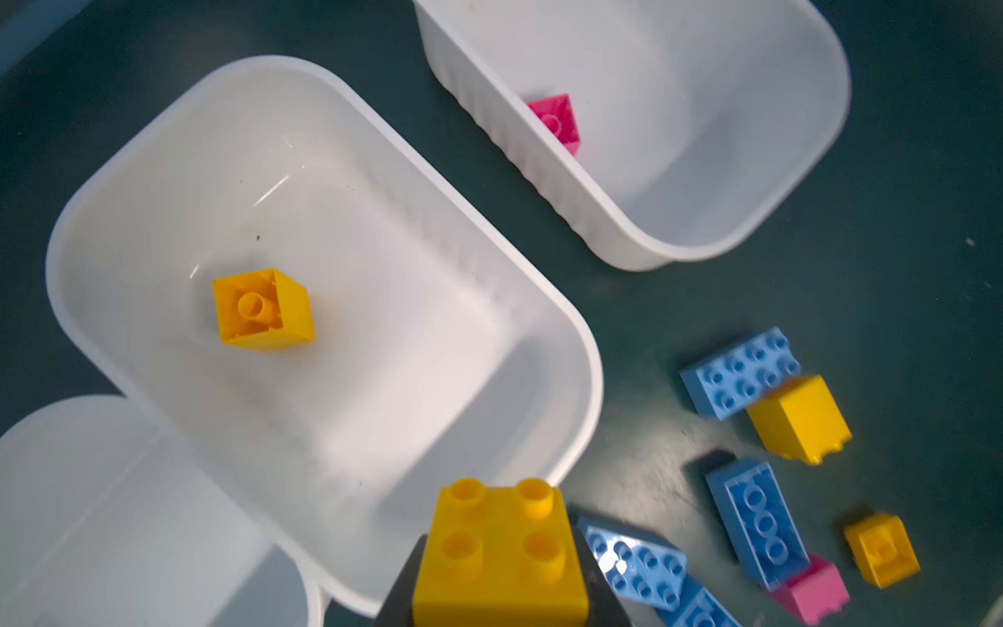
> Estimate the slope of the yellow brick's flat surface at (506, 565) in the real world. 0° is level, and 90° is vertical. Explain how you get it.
Normal (right, down, forward): [0.01, -0.96, -0.28]
Up: [0.10, -0.14, -0.99]
Result: 66 degrees.
